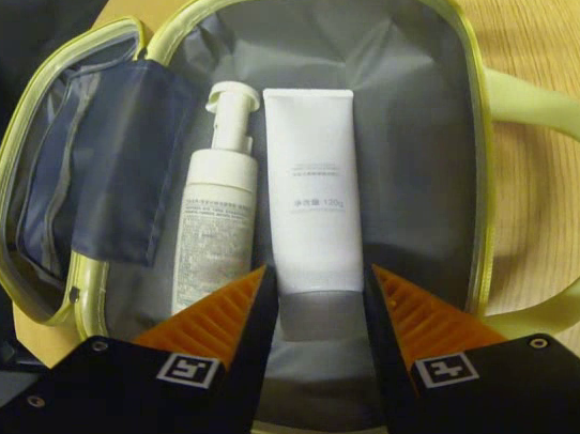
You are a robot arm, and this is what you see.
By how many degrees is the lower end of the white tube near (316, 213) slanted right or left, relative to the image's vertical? right by 4°
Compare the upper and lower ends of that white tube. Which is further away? upper
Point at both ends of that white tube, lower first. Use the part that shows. (324, 339) and (308, 86)
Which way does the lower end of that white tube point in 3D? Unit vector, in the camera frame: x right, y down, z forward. [0.03, 0.99, -0.14]
